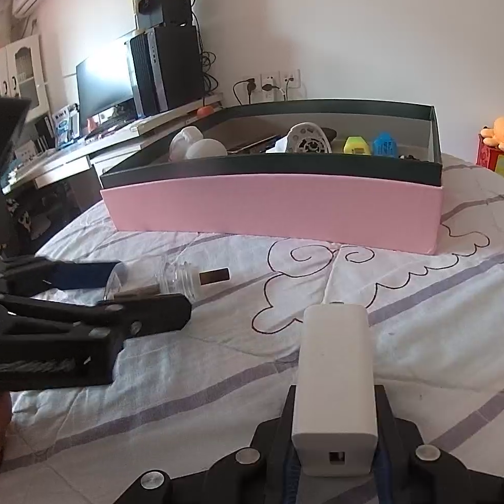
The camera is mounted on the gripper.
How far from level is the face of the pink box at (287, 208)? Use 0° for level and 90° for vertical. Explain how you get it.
Normal (right, down, forward): (-0.44, 0.54, -0.72)
Up: (-0.22, -0.82, -0.52)
Result: 89 degrees

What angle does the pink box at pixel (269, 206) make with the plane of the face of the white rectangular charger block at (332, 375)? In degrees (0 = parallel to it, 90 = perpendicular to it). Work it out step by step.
Ends: right (439, 224); left (100, 210)
Axis, left to right (right, down, forward): (0.88, 0.10, -0.47)
Other normal: (-0.23, -0.82, -0.53)
Result: 2 degrees

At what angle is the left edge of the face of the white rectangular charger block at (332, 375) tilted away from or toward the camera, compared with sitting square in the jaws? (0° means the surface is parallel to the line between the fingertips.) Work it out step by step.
Normal (right, down, forward): (-0.23, -0.82, -0.53)
Line between the fingertips: (0.97, -0.02, -0.25)
Result: 4 degrees away

